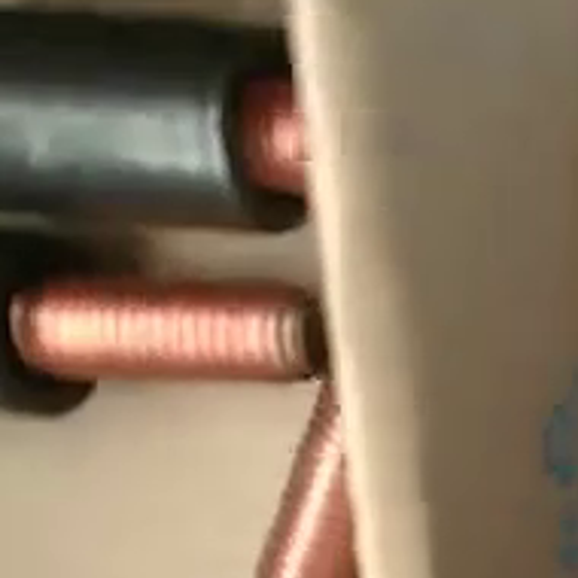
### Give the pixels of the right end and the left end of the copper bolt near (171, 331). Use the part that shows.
(321, 337) and (8, 326)

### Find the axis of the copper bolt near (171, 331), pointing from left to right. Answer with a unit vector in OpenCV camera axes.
[0.91, -0.01, -0.42]

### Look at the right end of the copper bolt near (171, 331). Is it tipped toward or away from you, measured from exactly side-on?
Toward

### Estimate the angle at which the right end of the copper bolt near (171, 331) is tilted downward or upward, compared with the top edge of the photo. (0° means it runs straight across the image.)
2° down

